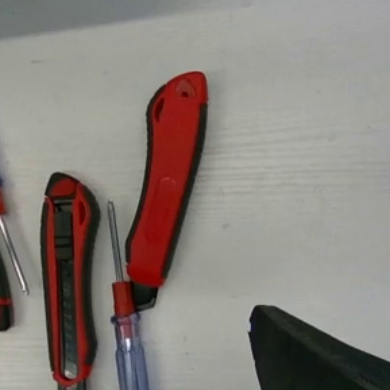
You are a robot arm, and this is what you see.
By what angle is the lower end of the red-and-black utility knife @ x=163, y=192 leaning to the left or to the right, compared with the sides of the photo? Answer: 11 degrees left
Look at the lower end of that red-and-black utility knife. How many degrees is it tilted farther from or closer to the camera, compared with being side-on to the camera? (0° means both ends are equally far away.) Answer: 3 degrees closer
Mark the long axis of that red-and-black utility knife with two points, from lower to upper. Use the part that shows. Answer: x=140, y=308 and x=187, y=70
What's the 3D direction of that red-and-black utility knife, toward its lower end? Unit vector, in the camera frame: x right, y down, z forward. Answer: [-0.19, 0.98, -0.06]
